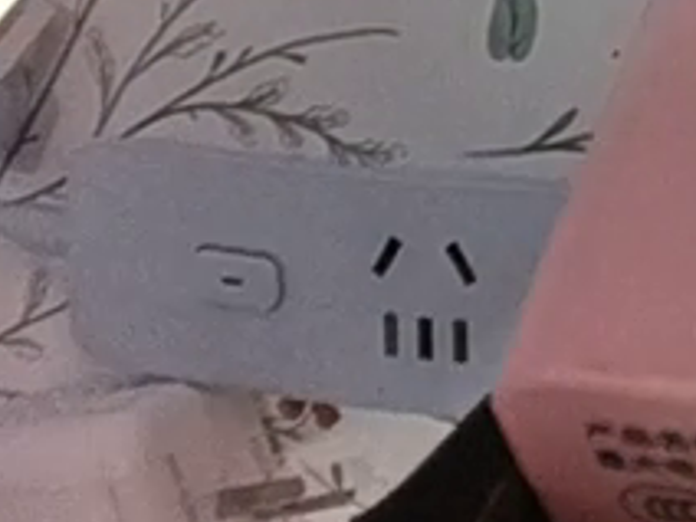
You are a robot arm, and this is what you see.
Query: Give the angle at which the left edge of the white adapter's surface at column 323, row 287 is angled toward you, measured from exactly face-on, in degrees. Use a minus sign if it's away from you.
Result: -18
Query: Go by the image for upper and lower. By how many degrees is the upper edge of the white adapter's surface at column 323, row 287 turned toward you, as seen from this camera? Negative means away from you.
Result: 10
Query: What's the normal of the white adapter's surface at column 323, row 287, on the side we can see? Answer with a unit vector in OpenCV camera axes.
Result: [-0.29, 0.15, -0.95]
